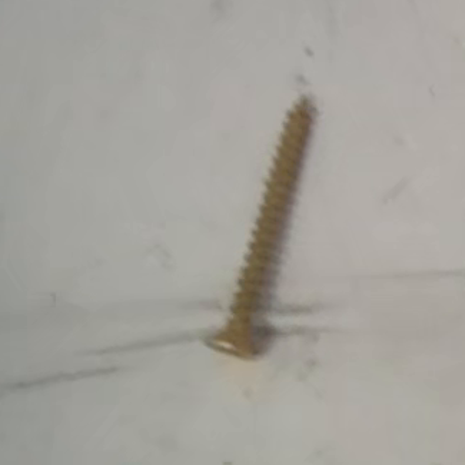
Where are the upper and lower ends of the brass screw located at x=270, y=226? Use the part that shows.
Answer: x=305, y=96 and x=235, y=356
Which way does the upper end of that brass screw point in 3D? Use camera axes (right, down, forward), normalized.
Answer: x=0.27, y=-0.93, z=0.25
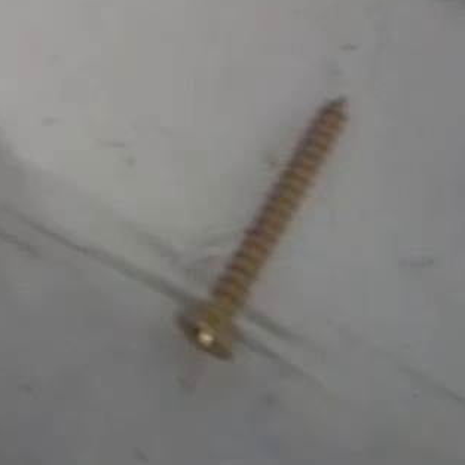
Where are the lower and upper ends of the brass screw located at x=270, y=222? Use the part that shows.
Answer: x=197, y=347 and x=342, y=99
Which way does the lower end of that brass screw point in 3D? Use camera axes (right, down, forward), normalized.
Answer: x=-0.51, y=0.77, z=-0.39
